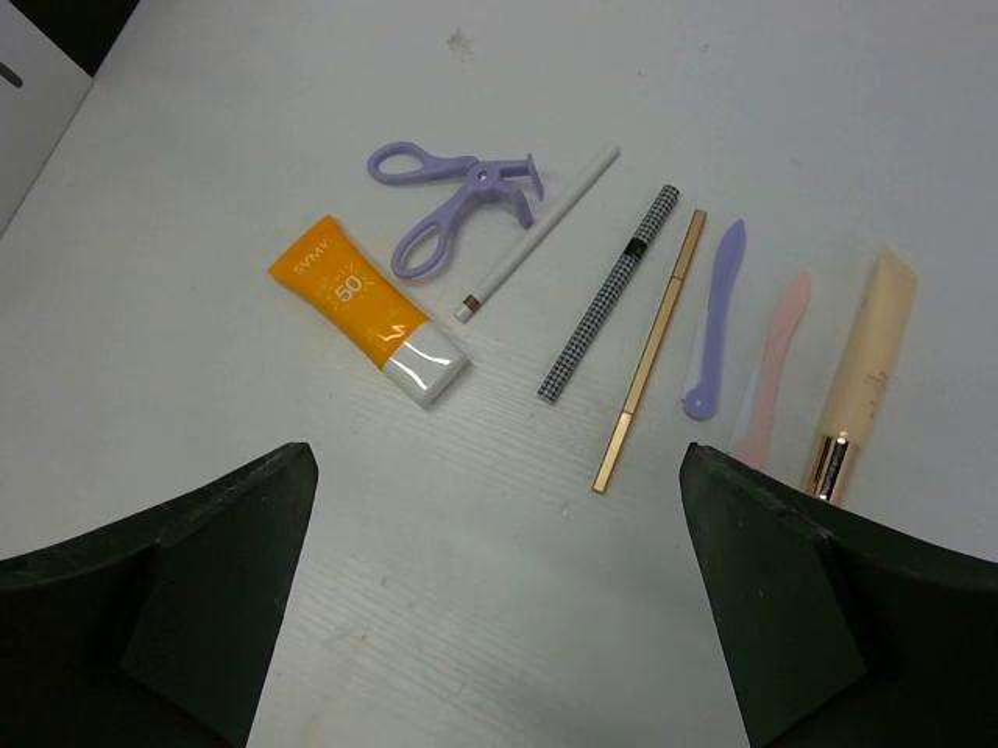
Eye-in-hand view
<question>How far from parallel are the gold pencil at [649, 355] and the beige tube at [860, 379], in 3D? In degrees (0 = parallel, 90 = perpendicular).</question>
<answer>4°</answer>
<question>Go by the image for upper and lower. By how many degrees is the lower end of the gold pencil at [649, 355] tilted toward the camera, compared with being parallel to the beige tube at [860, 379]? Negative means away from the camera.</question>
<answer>-2</answer>
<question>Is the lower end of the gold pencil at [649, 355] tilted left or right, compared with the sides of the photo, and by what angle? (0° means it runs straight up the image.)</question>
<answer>20° left</answer>
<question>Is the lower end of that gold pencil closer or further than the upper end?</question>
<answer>closer</answer>
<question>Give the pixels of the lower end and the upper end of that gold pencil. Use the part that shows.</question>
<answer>[598, 493] and [702, 210]</answer>
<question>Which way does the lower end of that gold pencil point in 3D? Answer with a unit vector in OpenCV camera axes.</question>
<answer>(-0.38, 0.91, -0.16)</answer>
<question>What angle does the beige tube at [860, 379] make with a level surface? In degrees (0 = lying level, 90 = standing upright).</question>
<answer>2°</answer>
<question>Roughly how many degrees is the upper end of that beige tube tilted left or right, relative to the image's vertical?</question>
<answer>19° right</answer>
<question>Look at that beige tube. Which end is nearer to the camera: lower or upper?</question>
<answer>the lower end</answer>
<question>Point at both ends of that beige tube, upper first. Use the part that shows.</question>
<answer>[905, 252] and [818, 498]</answer>
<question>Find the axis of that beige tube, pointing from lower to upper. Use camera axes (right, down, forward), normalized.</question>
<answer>(0.43, -0.88, 0.19)</answer>
